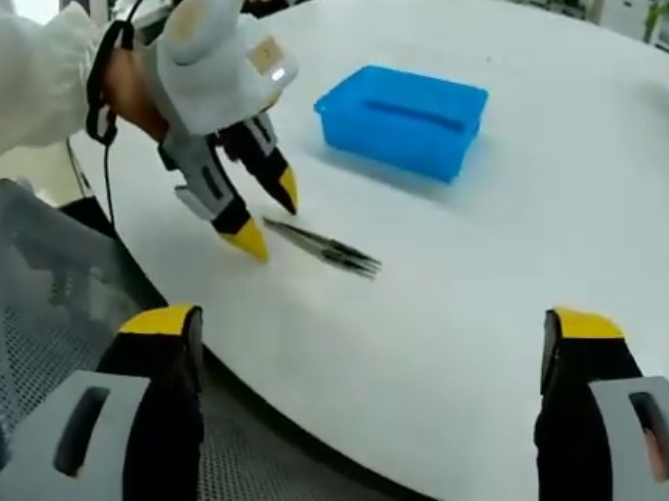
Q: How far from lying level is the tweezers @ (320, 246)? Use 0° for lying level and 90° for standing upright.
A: 0 degrees
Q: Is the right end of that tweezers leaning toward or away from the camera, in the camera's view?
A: toward
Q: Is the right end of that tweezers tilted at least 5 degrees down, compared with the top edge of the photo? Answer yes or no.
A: yes
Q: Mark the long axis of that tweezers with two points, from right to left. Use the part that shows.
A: (378, 271) and (263, 219)
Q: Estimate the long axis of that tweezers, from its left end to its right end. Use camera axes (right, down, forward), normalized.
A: x=0.84, y=0.37, z=-0.39
